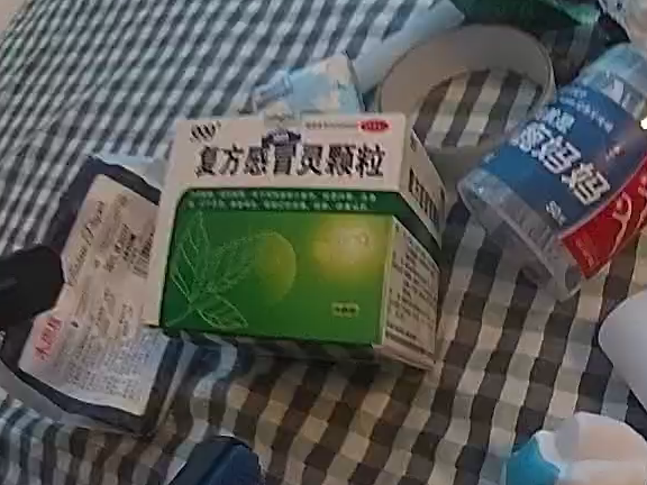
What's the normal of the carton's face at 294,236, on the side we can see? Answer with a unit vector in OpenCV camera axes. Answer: (-0.35, -0.24, -0.91)
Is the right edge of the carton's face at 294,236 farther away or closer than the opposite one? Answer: closer
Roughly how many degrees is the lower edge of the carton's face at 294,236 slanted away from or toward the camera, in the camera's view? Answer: 16 degrees toward
